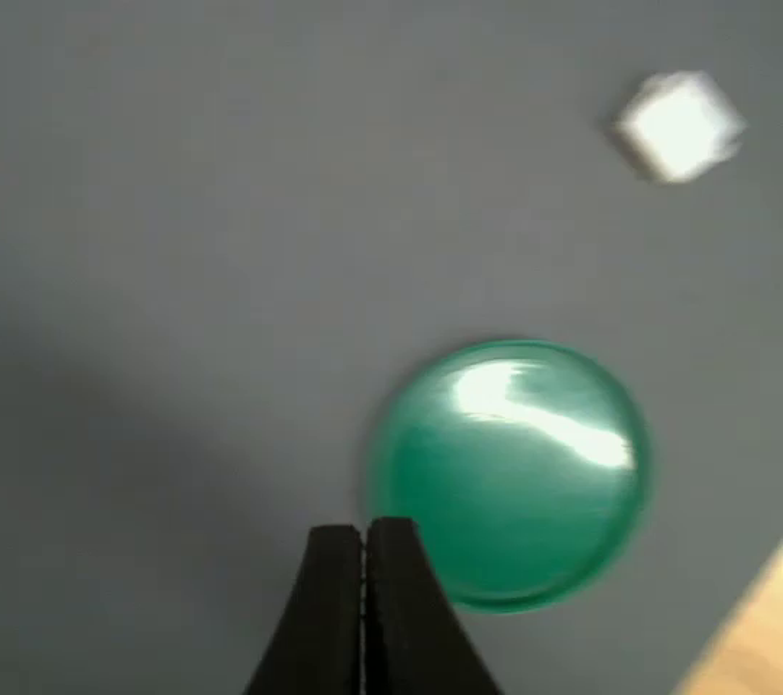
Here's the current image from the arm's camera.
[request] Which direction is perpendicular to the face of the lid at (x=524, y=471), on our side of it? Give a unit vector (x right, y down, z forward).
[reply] (0.08, 0.07, -0.99)
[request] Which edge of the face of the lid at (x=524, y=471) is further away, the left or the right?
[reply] the right edge
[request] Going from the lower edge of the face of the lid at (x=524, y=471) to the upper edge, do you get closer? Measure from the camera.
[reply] yes
